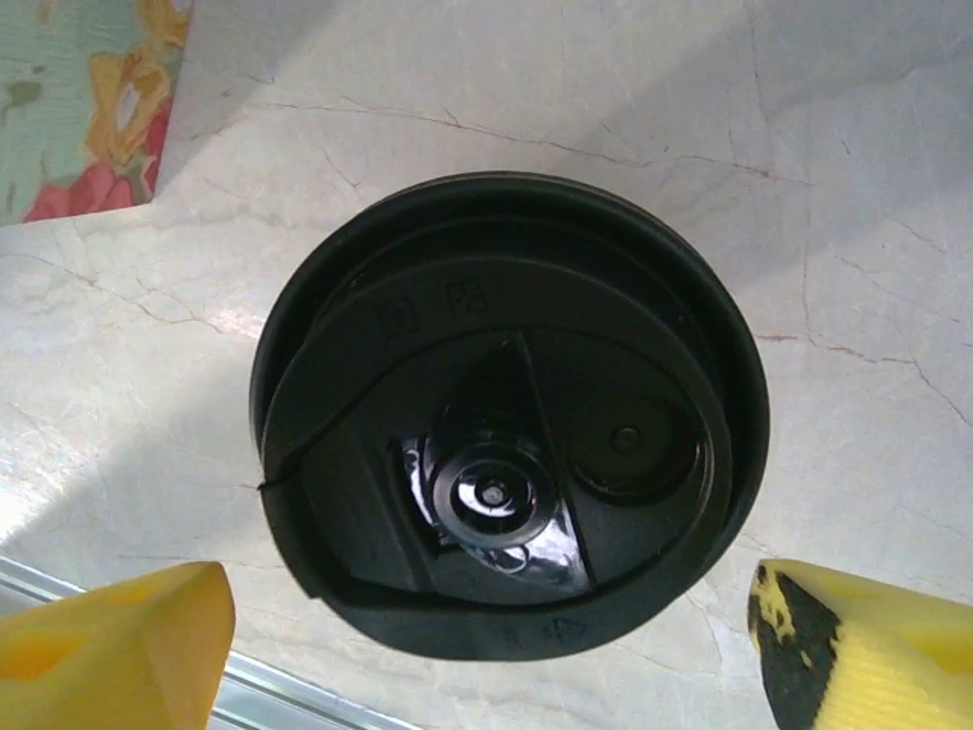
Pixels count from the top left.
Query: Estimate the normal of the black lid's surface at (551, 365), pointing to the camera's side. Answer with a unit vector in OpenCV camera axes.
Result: (-0.08, 0.31, -0.95)
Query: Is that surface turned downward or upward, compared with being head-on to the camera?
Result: down
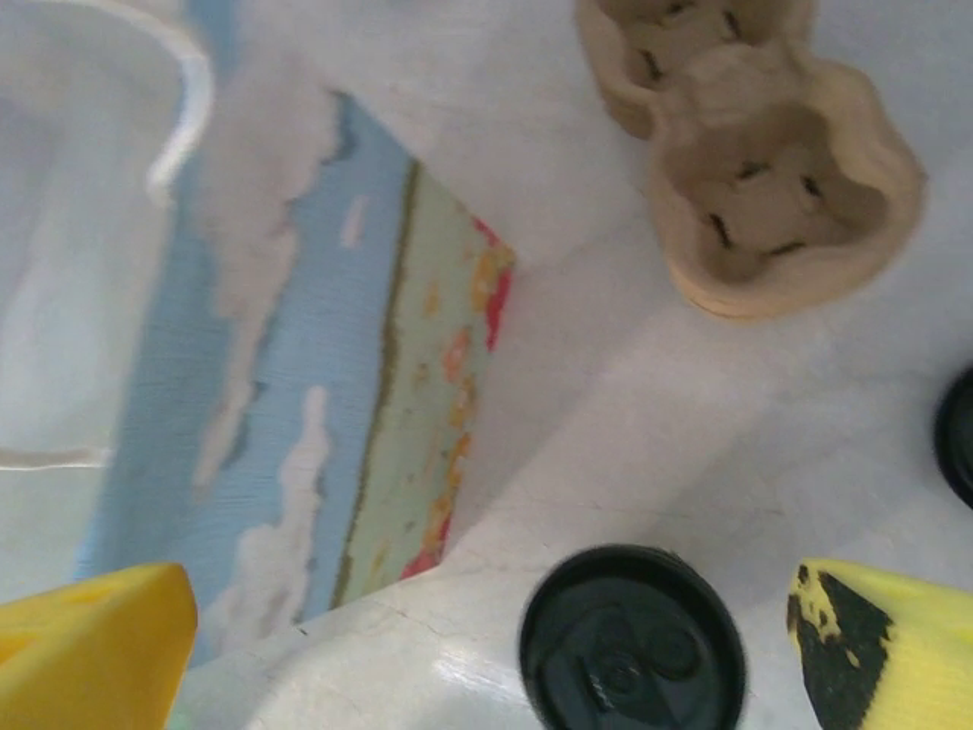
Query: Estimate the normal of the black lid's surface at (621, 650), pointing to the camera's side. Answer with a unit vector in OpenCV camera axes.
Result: (-0.32, -0.17, -0.93)
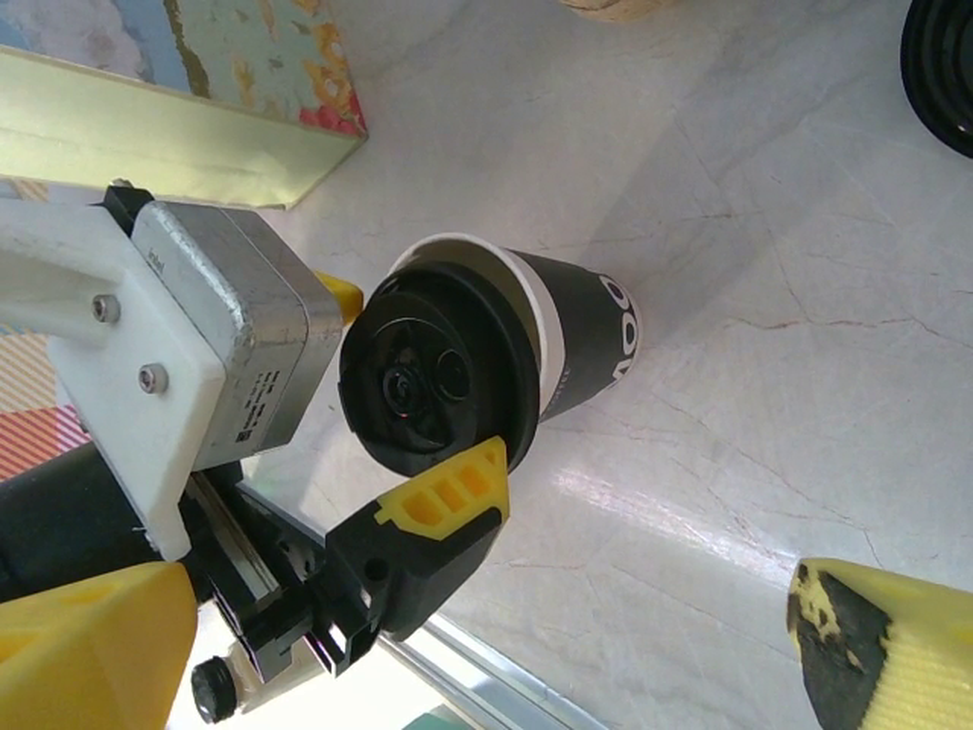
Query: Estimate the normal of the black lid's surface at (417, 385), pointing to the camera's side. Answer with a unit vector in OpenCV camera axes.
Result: (-0.55, 0.19, -0.81)
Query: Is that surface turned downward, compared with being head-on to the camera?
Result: yes
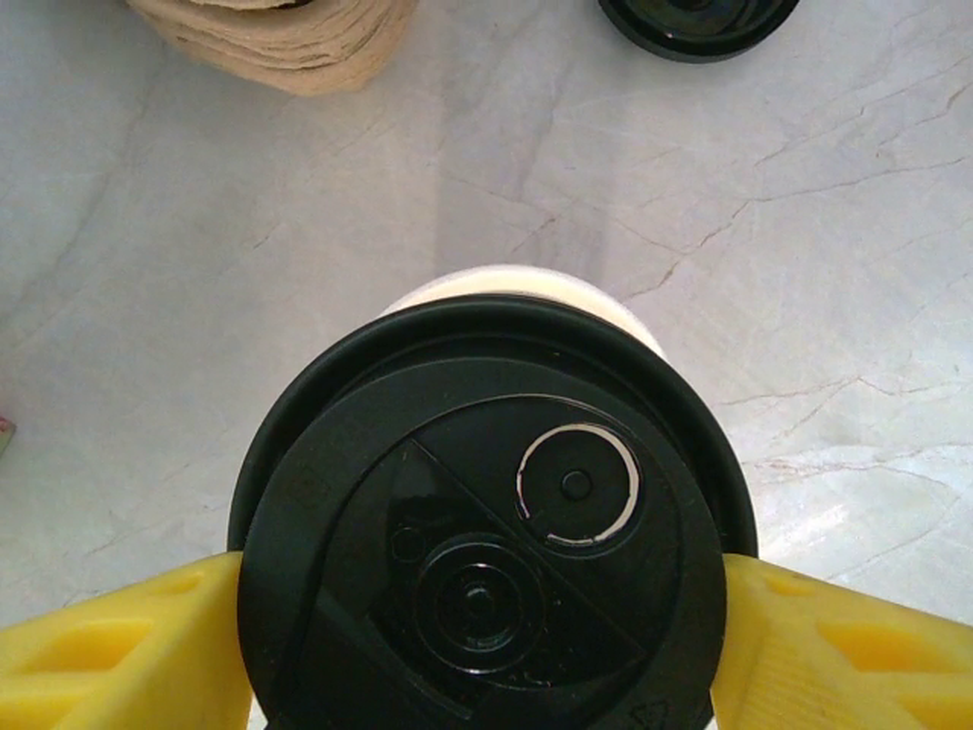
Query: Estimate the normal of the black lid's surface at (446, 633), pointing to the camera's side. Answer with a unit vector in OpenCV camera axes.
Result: (0.01, 0.02, -1.00)
